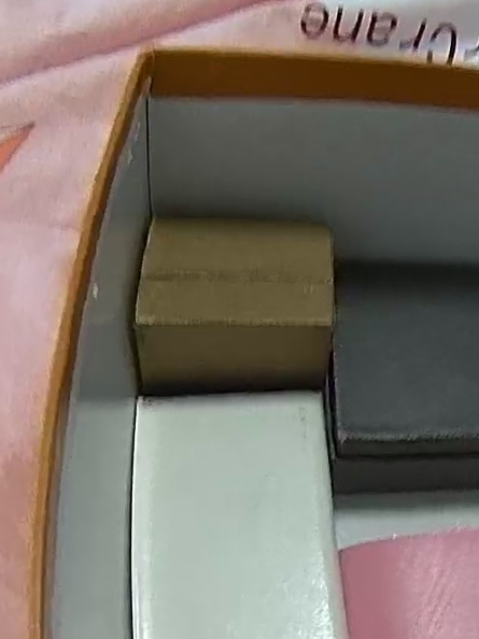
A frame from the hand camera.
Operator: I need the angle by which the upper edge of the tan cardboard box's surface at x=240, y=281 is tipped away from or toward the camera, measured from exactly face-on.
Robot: 40° away
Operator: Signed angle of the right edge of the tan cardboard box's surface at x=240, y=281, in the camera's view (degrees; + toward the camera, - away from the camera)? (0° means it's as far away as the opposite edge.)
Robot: -5
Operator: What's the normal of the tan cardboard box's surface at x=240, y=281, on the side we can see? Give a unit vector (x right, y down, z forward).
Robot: x=0.06, y=-0.61, z=-0.79
